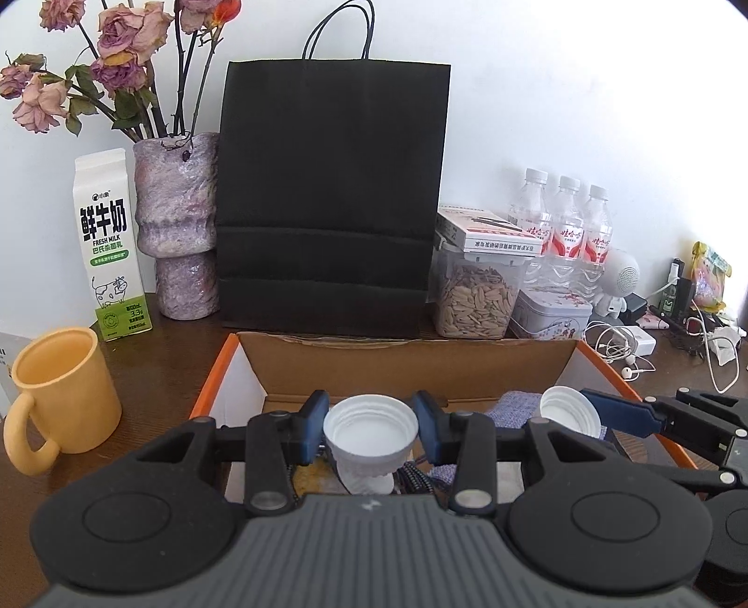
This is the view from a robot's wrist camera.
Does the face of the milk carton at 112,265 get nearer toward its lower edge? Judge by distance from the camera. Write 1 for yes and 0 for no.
0

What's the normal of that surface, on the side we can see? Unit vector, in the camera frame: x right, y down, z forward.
[0.63, 0.36, -0.69]

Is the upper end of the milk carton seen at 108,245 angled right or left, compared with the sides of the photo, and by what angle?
9° left

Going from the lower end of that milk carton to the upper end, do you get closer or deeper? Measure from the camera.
closer

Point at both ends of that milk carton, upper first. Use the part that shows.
98,152 and 129,337

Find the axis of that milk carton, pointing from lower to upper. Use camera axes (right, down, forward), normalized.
[0.03, -0.91, -0.41]

